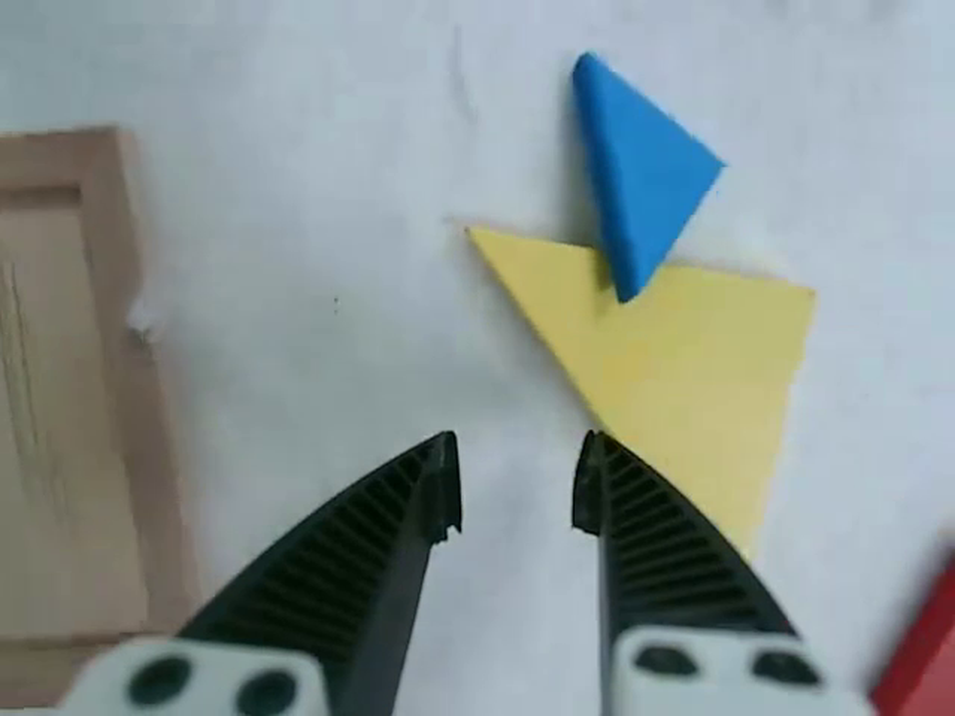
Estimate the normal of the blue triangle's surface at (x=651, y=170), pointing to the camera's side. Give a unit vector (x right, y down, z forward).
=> [0.11, -0.01, -0.99]
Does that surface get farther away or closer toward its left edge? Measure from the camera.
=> Closer
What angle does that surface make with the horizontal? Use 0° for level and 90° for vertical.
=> 10°
